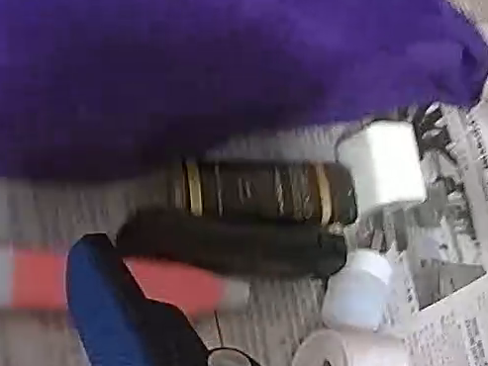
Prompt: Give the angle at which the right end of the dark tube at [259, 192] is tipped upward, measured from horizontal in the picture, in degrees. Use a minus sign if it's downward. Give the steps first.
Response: Ends: right [359, 195]; left [159, 186]
Result: -3

